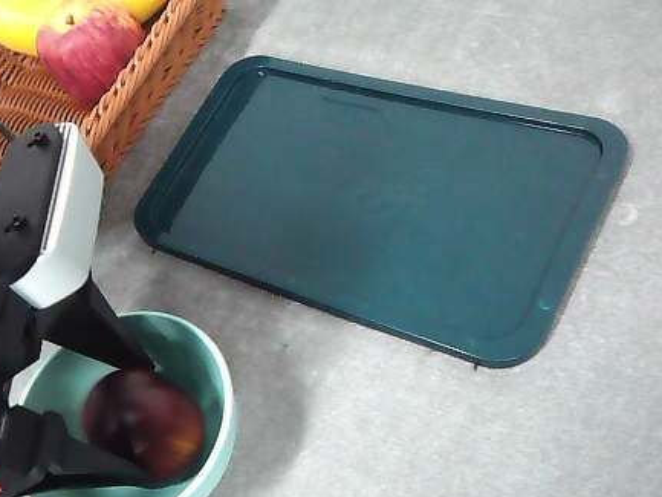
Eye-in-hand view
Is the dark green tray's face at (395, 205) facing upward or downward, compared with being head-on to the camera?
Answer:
up
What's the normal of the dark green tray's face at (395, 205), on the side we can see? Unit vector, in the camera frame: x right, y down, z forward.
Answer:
(-0.17, -0.56, -0.81)
